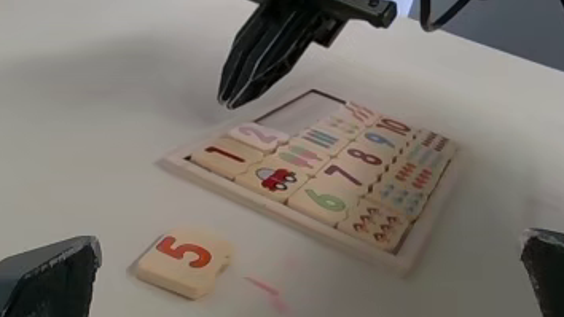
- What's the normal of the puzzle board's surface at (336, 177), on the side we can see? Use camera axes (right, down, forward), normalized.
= (0.26, -0.88, -0.40)
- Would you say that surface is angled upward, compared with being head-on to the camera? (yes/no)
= yes
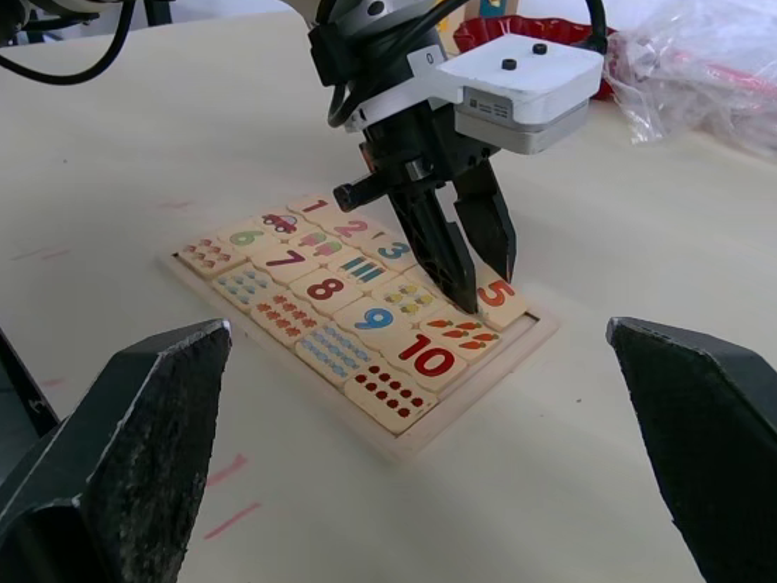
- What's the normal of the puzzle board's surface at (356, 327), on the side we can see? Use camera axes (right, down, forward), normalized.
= (0.05, -0.78, -0.62)
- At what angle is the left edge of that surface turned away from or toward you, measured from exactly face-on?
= toward me by 1°
